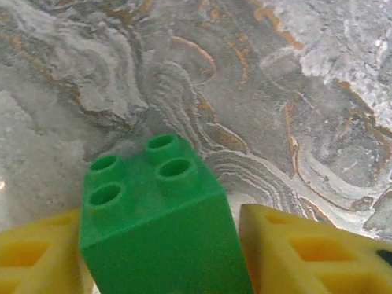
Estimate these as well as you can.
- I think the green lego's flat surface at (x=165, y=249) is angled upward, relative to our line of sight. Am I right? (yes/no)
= No
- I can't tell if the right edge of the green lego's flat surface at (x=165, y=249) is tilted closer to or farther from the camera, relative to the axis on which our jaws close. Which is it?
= Farther
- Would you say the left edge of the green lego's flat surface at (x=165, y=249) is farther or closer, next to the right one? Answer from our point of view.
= Closer
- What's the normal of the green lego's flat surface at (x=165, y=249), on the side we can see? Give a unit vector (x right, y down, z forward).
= [0.25, 0.35, -0.90]
